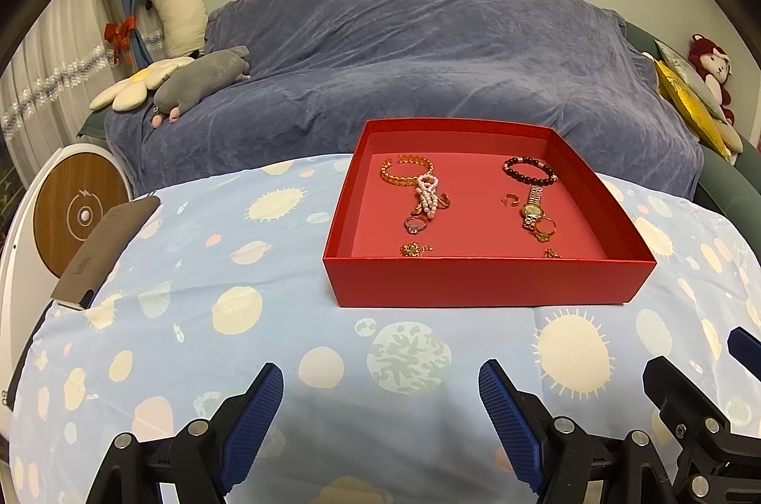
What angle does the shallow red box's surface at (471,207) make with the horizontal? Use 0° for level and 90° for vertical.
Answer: 1 degree.
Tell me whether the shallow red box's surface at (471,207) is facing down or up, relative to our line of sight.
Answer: Up.
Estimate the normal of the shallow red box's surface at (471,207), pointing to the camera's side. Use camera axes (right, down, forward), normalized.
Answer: [-0.09, -0.69, -0.71]
